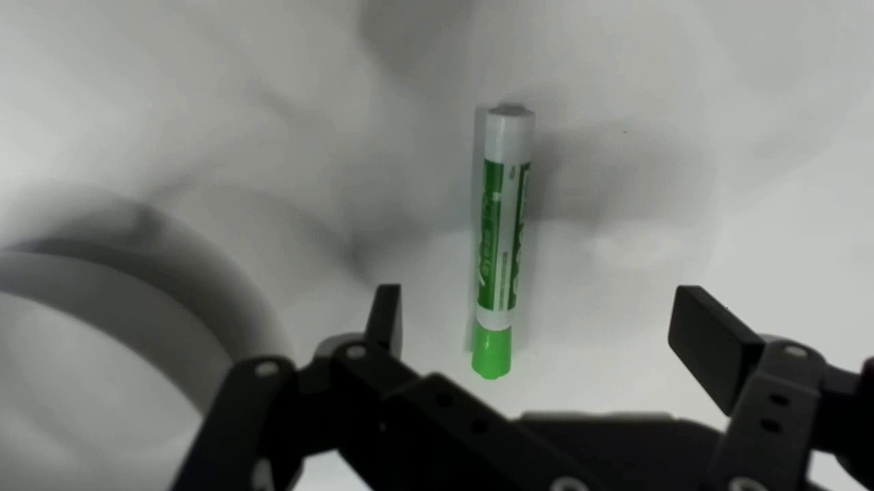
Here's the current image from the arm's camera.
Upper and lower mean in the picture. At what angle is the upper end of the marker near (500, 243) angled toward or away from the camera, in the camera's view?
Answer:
toward by 27 degrees
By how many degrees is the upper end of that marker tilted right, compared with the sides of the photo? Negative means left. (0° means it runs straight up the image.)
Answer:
5
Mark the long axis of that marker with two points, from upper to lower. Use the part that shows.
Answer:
(512, 105) and (488, 379)
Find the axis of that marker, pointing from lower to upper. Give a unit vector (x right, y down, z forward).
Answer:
[0.02, -0.90, -0.44]
